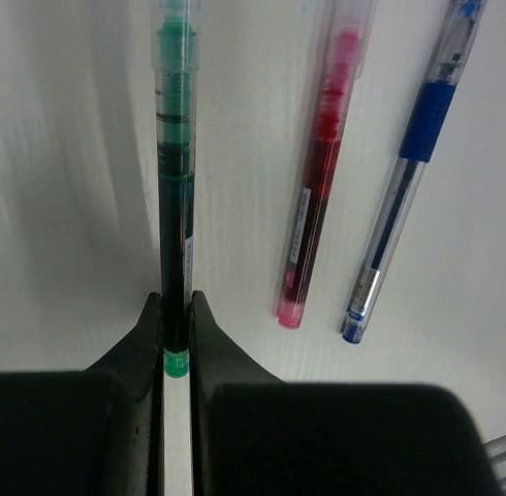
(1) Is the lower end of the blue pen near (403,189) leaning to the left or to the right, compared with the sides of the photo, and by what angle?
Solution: To the left by 20 degrees
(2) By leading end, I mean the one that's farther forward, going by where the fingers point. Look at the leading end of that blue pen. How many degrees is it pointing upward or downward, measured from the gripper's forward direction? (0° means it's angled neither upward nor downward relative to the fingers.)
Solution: Upward by 58 degrees
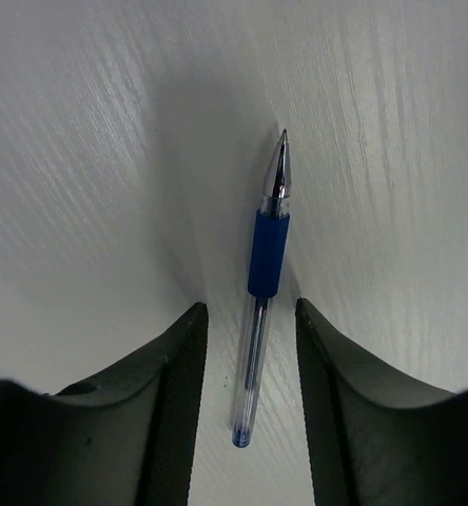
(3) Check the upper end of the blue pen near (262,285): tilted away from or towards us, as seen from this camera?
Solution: Towards us
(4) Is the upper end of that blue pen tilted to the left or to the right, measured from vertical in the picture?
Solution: To the right
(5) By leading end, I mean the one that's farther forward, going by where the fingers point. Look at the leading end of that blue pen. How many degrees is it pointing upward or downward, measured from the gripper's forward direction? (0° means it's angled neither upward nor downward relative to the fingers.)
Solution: Upward by 73 degrees
